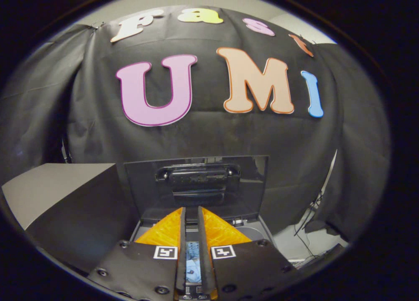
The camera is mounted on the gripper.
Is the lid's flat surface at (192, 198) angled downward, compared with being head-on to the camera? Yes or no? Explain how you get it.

Normal (right, down, forward): [0.13, 0.22, -0.97]
Result: yes

